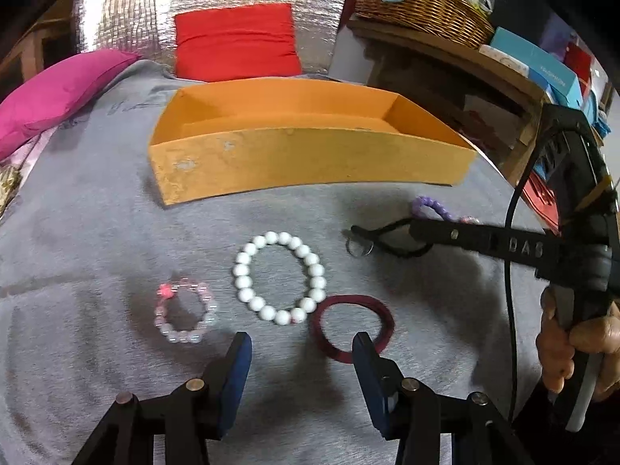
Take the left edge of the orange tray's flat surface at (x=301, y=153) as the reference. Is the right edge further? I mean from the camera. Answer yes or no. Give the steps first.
Normal (right, down, forward): [0.30, 0.74, -0.60]
Result: yes
